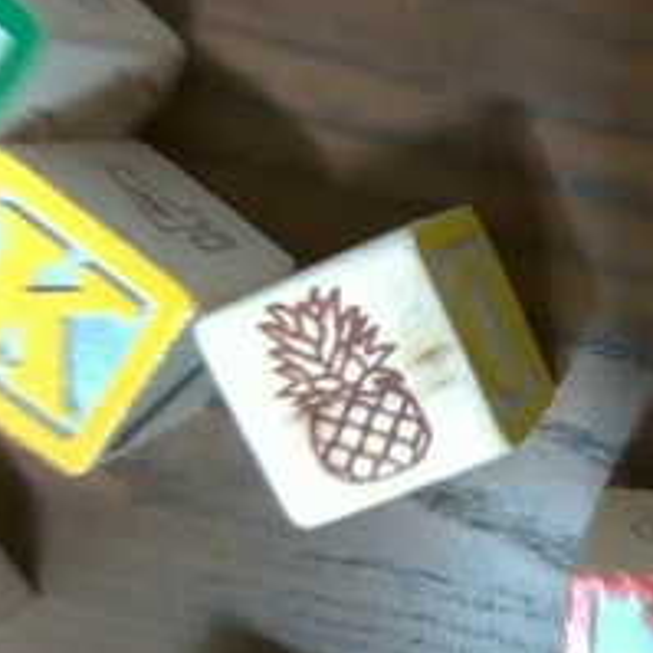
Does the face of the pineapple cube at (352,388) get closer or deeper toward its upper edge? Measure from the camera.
Closer.
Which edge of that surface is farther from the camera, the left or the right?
The left edge.
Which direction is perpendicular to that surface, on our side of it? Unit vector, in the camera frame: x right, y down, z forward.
(-0.37, 0.20, -0.91)
